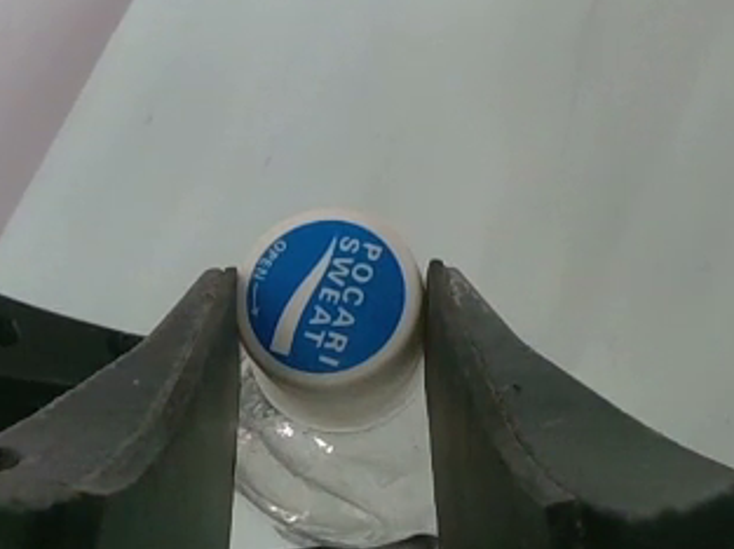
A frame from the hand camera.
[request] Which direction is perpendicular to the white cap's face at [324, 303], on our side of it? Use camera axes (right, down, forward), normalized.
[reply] [-0.05, -0.23, -0.97]
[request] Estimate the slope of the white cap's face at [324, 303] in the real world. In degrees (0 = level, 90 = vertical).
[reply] 30°
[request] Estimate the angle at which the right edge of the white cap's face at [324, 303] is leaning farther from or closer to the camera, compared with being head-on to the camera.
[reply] closer by 5°
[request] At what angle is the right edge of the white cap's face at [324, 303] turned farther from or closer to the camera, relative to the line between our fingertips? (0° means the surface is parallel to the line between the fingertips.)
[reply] closer by 4°
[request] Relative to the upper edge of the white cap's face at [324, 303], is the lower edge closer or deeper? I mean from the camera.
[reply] closer
